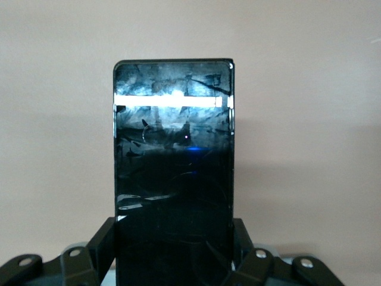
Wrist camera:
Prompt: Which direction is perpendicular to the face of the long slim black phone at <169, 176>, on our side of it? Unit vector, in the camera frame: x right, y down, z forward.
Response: (-0.06, 0.03, -1.00)

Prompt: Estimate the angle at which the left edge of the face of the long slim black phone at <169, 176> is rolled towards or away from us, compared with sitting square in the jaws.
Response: 4 deg away from us.

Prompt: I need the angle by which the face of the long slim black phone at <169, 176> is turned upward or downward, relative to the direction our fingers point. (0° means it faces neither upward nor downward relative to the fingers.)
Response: 5 deg upward.

